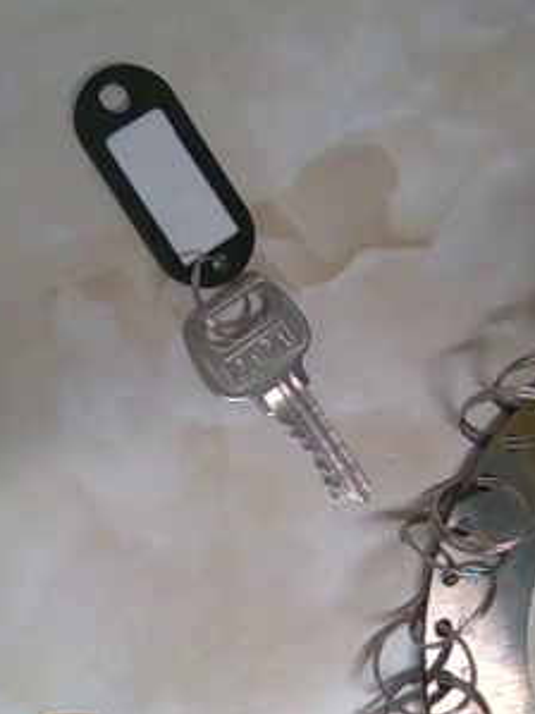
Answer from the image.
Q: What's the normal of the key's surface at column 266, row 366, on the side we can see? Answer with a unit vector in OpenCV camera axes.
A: [0.35, -0.05, -0.94]
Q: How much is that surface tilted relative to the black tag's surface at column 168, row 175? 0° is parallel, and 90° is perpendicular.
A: 2°
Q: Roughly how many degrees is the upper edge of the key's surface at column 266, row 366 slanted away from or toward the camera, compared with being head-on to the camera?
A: 2° away from the camera
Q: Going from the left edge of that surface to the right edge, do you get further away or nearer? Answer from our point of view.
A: further away
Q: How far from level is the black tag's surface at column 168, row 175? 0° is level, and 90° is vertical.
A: 2°
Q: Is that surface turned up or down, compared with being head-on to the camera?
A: up
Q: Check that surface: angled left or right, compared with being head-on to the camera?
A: right
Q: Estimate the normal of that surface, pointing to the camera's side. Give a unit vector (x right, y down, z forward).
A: [0.33, -0.08, -0.94]
